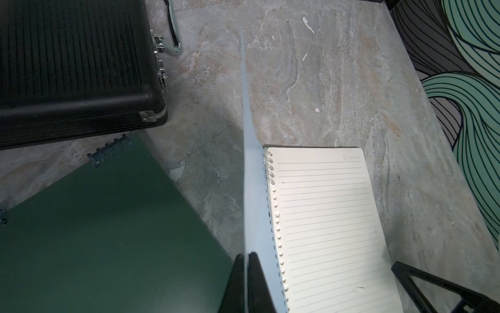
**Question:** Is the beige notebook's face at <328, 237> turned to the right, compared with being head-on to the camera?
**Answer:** Yes.

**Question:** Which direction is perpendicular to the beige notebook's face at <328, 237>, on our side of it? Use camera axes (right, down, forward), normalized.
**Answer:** [0.27, -0.27, -0.92]

